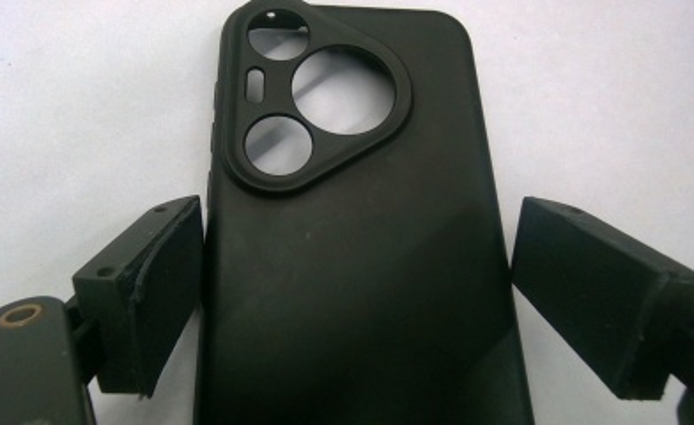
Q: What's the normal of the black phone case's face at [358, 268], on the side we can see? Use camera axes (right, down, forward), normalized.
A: (0.12, -0.28, -0.95)
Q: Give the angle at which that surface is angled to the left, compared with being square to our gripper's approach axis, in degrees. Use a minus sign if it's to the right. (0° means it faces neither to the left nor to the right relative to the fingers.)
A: -4
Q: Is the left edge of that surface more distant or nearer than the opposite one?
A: nearer
